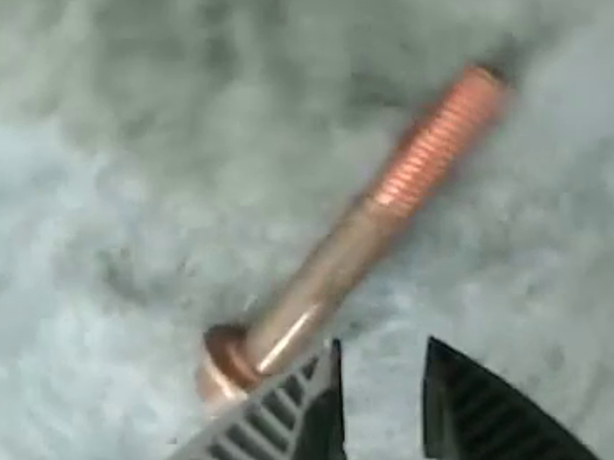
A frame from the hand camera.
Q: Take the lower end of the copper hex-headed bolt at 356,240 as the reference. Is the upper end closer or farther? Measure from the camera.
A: Closer
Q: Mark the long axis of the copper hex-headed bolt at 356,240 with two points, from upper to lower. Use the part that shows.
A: 498,75 and 212,407
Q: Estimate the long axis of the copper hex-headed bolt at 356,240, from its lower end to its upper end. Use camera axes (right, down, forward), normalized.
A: [0.61, -0.73, -0.31]
